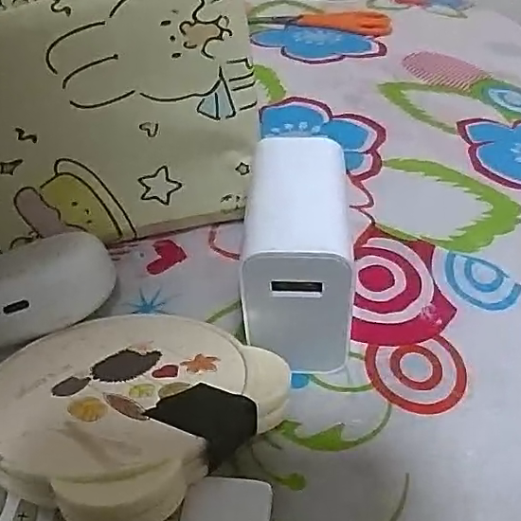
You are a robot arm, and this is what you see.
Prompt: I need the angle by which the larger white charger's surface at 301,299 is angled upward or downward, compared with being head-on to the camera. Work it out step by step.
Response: Normal (right, down, forward): (-0.04, 0.65, -0.76)
Result: 44° down

